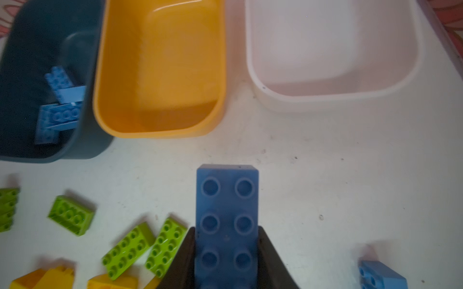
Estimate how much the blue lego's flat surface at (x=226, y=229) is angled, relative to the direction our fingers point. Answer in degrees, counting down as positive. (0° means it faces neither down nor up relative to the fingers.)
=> -30
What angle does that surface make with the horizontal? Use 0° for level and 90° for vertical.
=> 10°
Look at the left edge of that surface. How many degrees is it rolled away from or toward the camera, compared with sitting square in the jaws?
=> 1° away
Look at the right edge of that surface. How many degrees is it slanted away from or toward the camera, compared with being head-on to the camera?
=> 1° away
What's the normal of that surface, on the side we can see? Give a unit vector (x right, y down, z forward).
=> [0.05, -0.05, -1.00]
